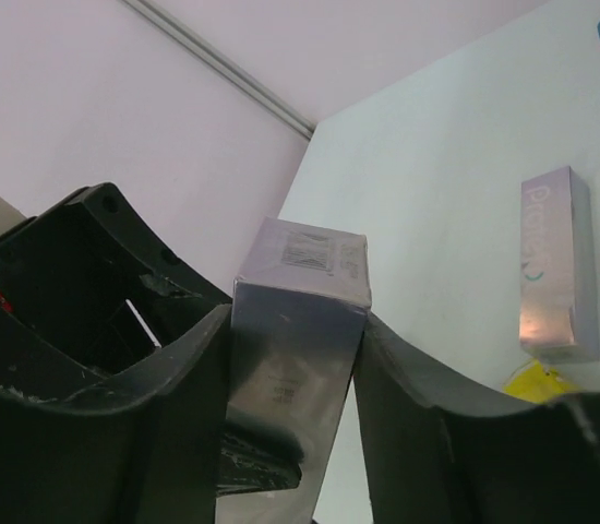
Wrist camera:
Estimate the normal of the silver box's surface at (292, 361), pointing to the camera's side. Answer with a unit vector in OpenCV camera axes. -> [-0.07, 0.41, -0.91]
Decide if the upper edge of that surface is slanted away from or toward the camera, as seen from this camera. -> toward
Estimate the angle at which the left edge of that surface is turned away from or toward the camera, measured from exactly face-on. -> 6 degrees away
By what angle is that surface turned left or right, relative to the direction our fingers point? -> 5 degrees left
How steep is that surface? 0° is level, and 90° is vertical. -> 73 degrees
